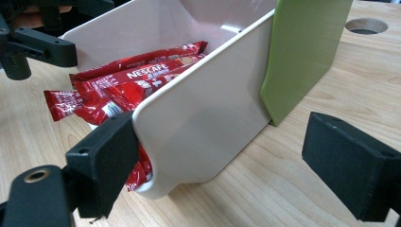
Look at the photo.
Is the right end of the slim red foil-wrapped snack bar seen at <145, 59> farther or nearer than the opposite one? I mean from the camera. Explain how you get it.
Ends: right <207, 44>; left <75, 76>
Axis, left to right (right, down, forward): x=0.84, y=-0.34, z=0.42
Result: Farther
